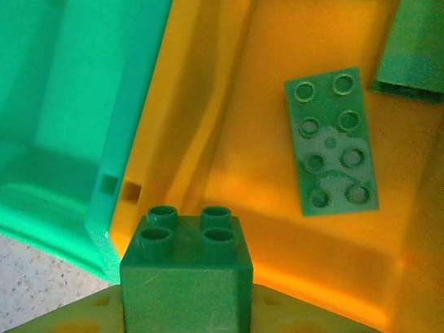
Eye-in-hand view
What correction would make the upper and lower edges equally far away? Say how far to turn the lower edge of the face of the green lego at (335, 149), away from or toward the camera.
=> turn it 6° away from the camera
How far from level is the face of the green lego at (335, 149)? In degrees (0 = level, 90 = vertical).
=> 3°
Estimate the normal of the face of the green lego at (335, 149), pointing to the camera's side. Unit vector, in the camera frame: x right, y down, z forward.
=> (-0.14, -0.06, -0.99)
